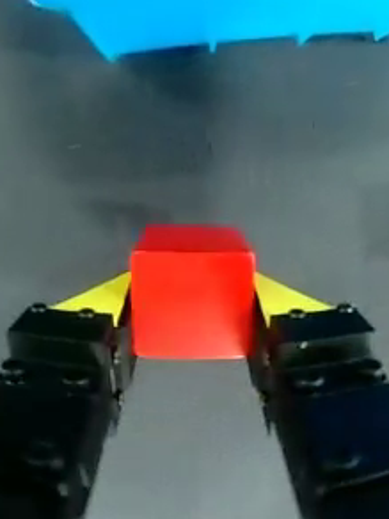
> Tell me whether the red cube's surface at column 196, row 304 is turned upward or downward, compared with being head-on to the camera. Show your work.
Normal (right, down, forward): x=-0.02, y=0.22, z=-0.98
Result: down
